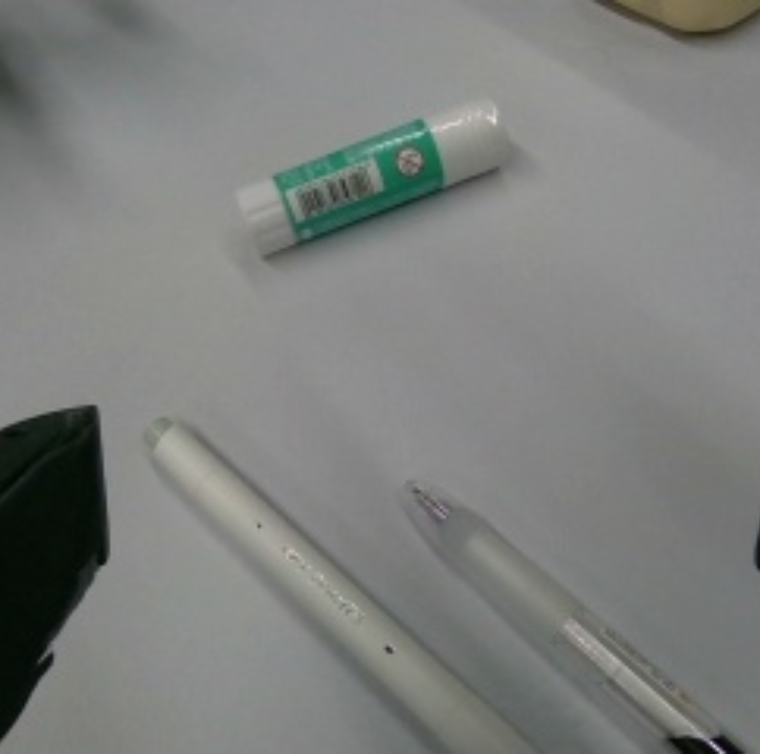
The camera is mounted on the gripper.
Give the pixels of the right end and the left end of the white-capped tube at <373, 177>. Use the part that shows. <502, 124> and <249, 228>
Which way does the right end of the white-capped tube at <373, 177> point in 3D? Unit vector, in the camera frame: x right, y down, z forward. x=0.92, y=-0.39, z=0.06
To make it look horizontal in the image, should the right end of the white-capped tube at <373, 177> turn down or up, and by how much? Turn it down by 22 degrees.
